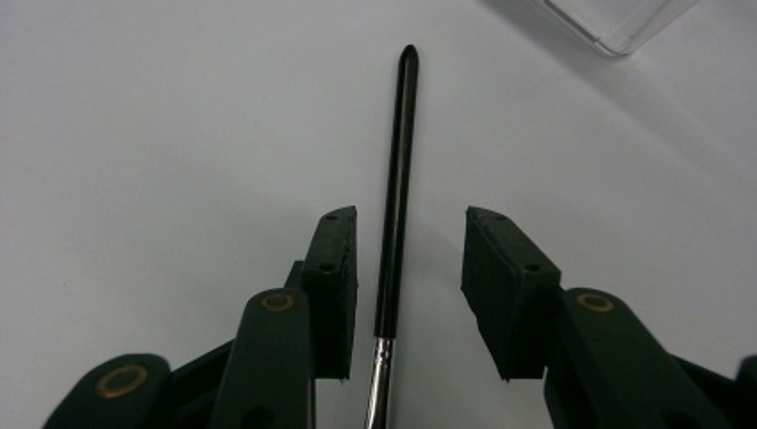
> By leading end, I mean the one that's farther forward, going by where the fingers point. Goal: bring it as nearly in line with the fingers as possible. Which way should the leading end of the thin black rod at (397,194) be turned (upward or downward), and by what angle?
turn it downward by 65 degrees
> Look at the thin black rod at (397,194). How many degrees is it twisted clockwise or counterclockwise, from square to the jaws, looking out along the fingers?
clockwise by 6 degrees
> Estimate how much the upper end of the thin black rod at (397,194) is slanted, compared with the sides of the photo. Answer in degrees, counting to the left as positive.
-5
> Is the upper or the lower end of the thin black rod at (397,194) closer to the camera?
the lower end
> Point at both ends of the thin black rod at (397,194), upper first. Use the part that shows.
(410,45) and (384,337)
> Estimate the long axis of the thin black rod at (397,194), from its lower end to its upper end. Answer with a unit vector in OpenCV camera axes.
x=0.10, y=-0.99, z=0.13
